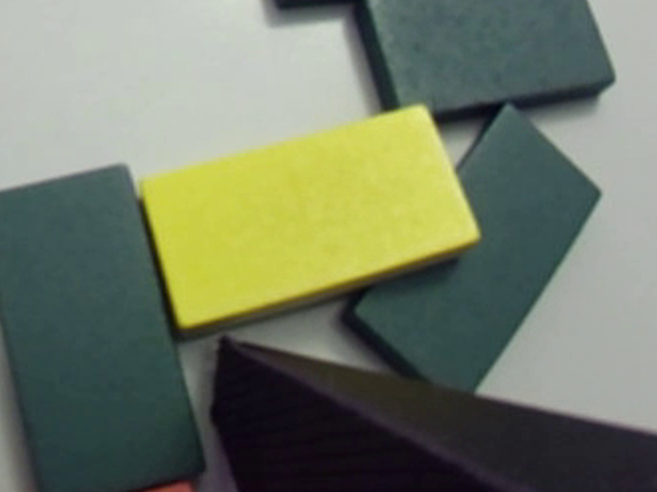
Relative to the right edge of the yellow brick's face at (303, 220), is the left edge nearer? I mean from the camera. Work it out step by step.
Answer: Normal (right, down, forward): (0.19, -0.23, -0.95)
Result: Yes.
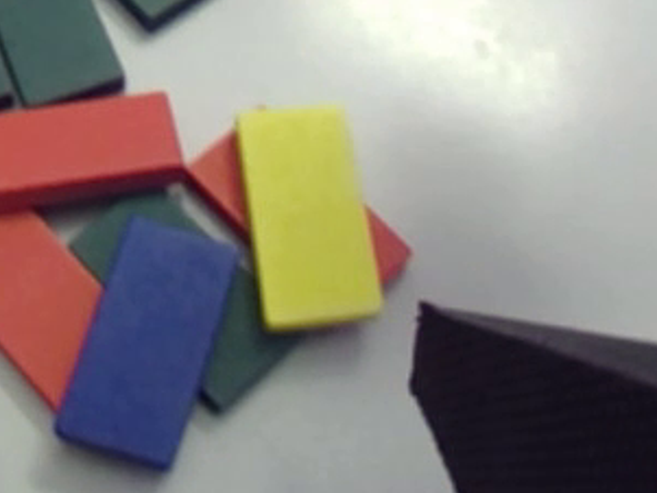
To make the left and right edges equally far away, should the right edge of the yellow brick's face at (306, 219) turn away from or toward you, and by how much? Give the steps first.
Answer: Normal (right, down, forward): (0.18, -0.33, -0.93)
Result: Turn it 10 degrees toward me.
